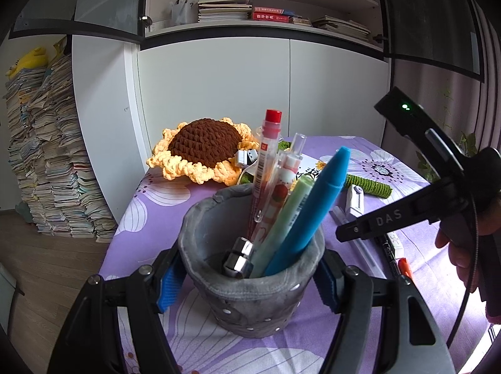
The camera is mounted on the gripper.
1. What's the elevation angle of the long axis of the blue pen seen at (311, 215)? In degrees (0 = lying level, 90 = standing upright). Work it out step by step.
Ends: upper (346, 148); lower (269, 279)
Axis, lower to upper (right, down, forward): x=0.33, y=-0.84, z=-0.42
Up: x=-0.02, y=-0.84, z=-0.55
Result: 68°
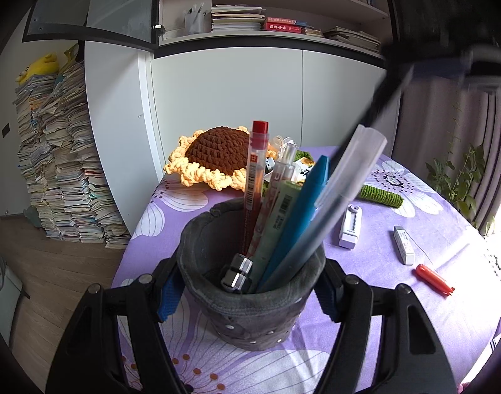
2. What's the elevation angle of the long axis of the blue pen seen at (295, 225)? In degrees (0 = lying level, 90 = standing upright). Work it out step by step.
Ends: upper (327, 156); lower (257, 291)
Axis, lower to upper (right, down, forward): x=0.37, y=-0.89, z=-0.27
Up: x=-0.03, y=-0.84, z=-0.54
Result: 62°
